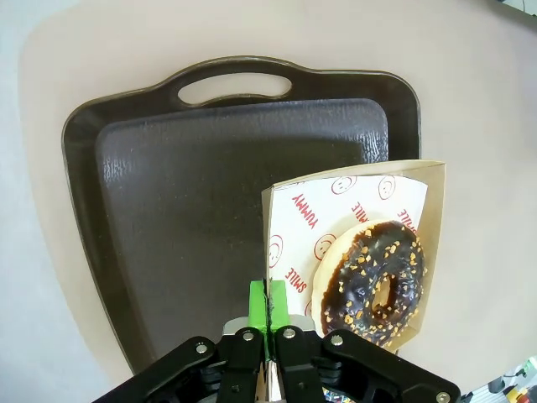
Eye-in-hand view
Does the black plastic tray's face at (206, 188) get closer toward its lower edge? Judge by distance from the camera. nope
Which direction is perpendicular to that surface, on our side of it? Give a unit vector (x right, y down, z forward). x=0.08, y=0.25, z=-0.97
